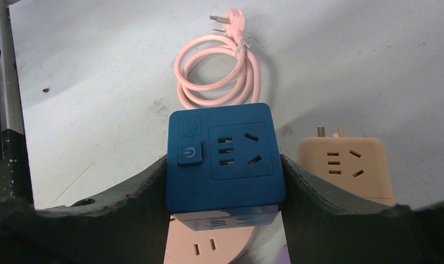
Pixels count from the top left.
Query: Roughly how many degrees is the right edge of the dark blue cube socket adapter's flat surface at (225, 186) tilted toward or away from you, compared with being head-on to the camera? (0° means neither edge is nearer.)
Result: 5° toward me
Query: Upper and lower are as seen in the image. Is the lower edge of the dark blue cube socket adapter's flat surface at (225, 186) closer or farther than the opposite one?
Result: closer
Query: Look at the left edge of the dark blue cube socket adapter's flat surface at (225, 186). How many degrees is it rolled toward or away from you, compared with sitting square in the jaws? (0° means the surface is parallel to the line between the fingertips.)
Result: 4° away from me
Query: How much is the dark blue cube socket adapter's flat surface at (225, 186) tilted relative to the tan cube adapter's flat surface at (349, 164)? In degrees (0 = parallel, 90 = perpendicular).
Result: 4°
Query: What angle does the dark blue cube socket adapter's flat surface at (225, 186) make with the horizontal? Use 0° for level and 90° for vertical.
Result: 5°
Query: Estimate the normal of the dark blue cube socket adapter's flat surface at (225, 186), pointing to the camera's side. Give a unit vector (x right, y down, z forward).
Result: (-0.10, -0.46, -0.88)
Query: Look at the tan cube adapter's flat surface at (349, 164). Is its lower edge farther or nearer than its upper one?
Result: nearer
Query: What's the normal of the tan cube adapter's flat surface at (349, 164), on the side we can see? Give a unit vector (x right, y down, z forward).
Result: (-0.17, -0.45, -0.88)
